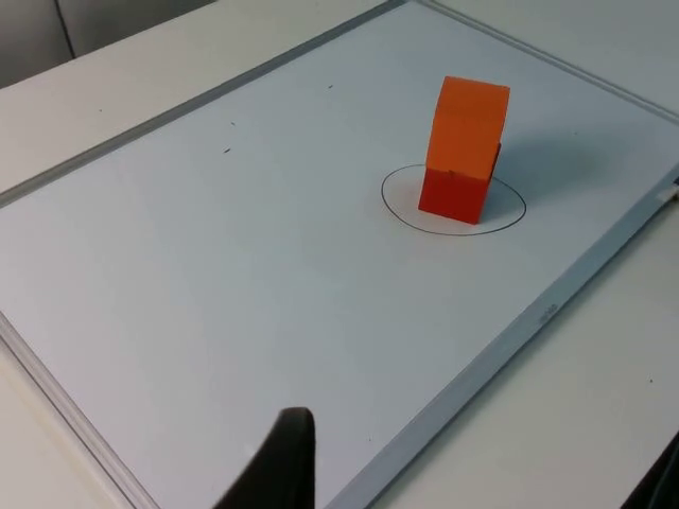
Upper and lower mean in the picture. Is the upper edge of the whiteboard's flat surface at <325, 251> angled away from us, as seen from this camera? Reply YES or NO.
YES
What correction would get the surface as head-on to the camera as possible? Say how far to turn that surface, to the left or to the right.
0 degrees.
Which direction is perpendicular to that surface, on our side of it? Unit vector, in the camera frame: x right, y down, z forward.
(0.01, -0.67, -0.74)
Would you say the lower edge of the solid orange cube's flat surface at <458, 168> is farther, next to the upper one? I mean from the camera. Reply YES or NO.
YES
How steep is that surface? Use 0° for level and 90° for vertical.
90 degrees.
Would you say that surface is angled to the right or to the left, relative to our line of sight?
To the left.
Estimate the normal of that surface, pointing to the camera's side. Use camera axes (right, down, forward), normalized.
(-0.33, 0.69, -0.65)
